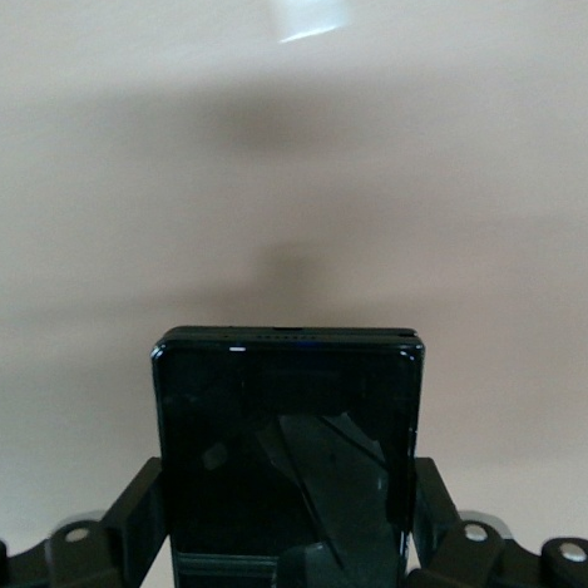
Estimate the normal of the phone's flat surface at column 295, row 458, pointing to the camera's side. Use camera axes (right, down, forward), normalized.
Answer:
[-0.06, 0.26, -0.96]
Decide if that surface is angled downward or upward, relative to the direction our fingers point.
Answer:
Down.
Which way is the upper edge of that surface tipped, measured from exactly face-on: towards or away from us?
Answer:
Towards.
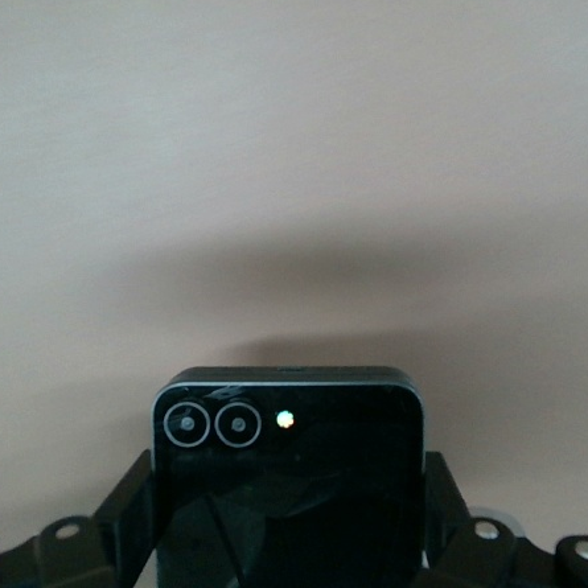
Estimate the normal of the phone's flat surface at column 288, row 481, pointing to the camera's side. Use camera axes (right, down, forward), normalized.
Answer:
[-0.05, 0.07, -1.00]
